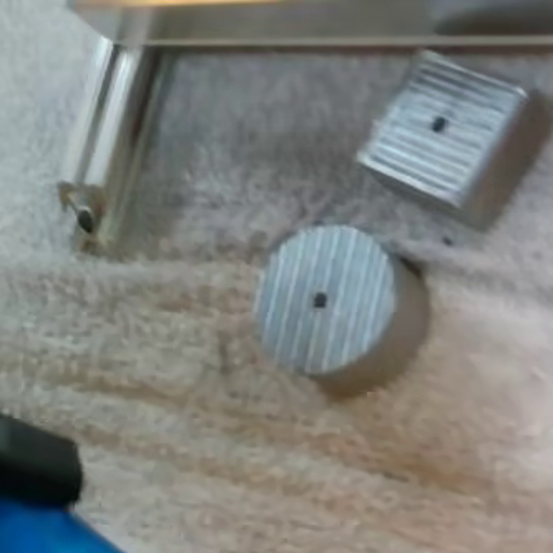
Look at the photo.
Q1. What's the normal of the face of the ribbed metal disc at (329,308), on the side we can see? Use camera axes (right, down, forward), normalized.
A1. (-0.50, -0.28, -0.82)

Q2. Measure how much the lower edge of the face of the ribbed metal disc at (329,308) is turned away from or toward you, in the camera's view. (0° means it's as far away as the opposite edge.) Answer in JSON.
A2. {"direction": "toward", "degrees": 17}

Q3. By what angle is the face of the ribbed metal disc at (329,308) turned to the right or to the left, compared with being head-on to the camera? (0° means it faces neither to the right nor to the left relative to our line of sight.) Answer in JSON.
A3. {"direction": "left", "degrees": 28}

